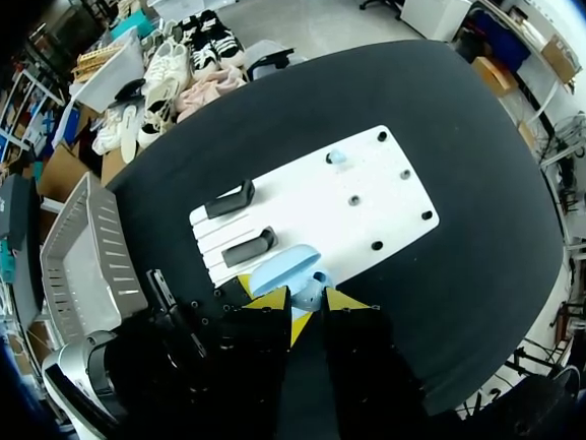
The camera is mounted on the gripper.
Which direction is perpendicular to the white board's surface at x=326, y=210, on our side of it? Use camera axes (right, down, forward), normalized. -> (-0.09, -0.14, -0.99)
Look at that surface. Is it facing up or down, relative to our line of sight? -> Up.
